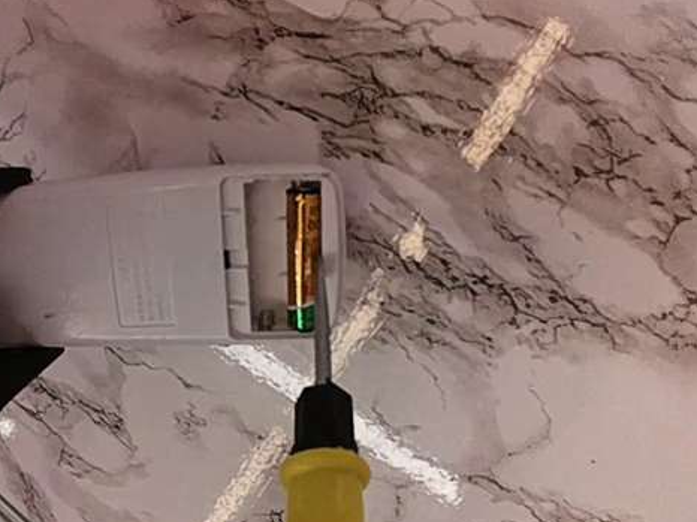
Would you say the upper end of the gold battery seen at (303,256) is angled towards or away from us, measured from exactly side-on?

Towards.

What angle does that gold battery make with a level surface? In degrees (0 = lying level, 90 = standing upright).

4 deg.

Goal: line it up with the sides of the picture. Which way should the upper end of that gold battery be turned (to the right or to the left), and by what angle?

Turn it left by 2 deg.

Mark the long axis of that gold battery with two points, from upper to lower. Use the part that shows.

(305,181) and (300,331)

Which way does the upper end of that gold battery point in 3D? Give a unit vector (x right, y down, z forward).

[0.06, -0.97, -0.22]

